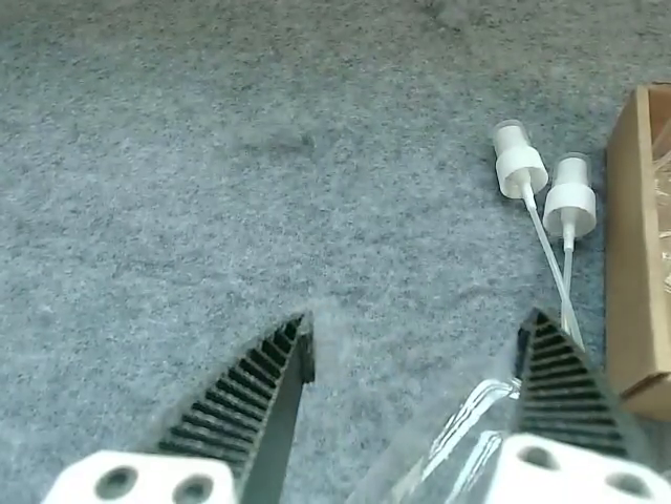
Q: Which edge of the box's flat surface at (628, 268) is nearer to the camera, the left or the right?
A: The right edge.
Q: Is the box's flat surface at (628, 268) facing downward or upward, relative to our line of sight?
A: Upward.
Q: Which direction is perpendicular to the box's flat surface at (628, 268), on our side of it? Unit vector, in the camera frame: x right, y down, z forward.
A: [-0.96, -0.21, 0.19]
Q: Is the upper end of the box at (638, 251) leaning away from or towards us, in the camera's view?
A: Away from us.
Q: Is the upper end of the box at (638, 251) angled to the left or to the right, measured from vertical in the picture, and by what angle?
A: To the right by 2°.
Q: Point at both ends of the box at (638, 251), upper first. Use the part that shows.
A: (642, 85) and (632, 415)
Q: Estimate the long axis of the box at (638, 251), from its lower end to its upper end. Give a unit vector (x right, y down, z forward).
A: [0.35, -0.78, 0.52]
